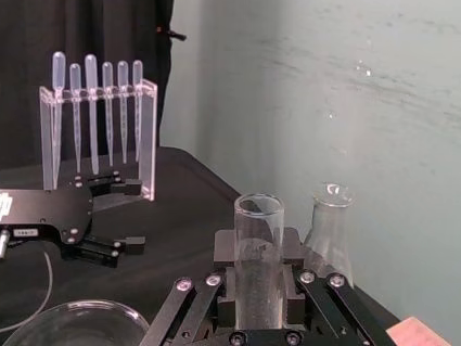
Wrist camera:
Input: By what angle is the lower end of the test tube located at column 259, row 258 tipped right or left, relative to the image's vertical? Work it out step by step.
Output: Ends: lower column 261, row 329; upper column 257, row 194
Result: 2 degrees right
